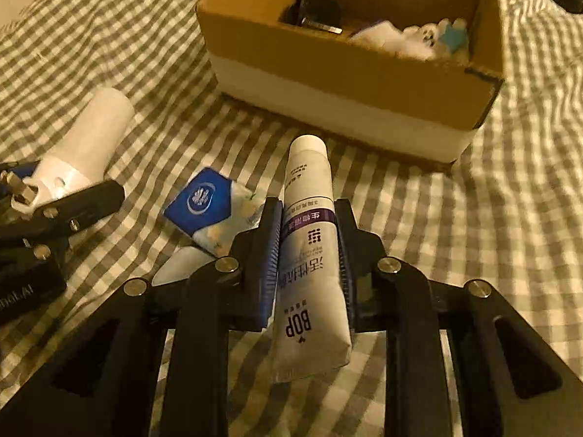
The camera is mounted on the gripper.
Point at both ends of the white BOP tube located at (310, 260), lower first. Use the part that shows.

(311, 383) and (310, 134)

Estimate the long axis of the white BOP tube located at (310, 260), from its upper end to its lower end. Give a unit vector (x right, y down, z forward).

(-0.04, 0.76, -0.65)

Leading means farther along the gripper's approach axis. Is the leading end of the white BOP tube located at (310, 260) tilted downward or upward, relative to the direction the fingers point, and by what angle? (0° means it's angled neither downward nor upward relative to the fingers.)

18° up

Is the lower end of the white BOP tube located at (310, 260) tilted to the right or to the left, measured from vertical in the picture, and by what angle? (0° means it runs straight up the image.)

0°

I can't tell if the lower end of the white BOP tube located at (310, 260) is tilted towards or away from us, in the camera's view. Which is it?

towards

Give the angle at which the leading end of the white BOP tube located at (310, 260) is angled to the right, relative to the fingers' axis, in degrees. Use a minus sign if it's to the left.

0

